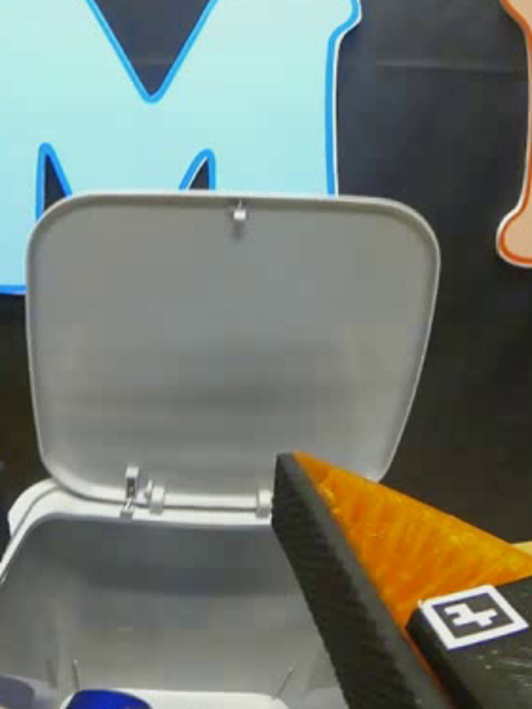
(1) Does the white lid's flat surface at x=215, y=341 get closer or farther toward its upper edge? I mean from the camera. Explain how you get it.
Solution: Normal (right, down, forward): (0.04, 0.49, -0.87)
Result: Closer
